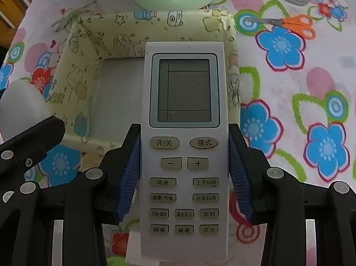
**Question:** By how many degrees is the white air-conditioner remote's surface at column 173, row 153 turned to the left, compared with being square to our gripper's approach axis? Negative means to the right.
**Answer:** 2

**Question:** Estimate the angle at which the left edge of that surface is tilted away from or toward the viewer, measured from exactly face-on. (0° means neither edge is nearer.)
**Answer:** 4 deg away

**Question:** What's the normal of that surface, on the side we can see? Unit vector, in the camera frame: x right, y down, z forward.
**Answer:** (-0.05, -0.08, -1.00)

